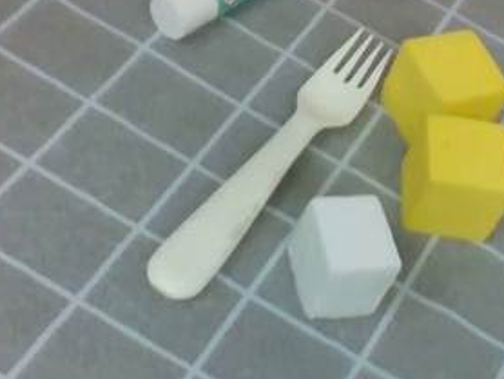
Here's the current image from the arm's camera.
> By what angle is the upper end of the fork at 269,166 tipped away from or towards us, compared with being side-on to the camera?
Away from us by 42°.
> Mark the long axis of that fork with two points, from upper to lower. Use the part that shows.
380,38 and 159,292
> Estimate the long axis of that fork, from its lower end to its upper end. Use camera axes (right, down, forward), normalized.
x=0.51, y=-0.59, z=0.63
